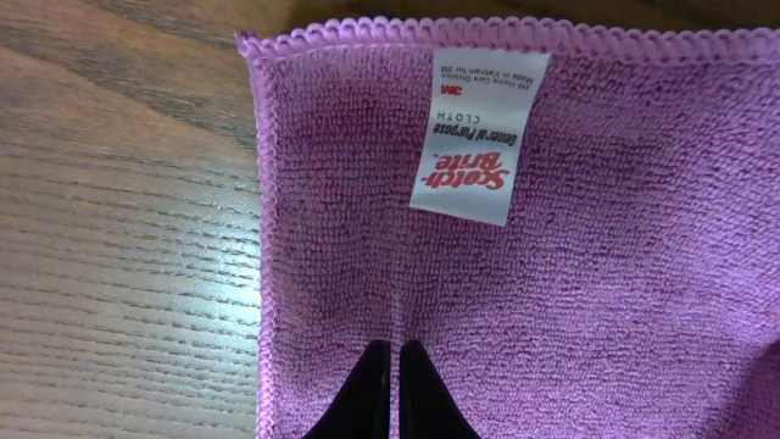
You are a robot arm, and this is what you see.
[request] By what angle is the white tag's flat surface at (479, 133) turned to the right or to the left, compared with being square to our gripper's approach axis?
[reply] right by 3 deg
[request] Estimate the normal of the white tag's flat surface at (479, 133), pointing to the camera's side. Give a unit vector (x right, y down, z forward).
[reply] x=0.04, y=0.29, z=-0.95
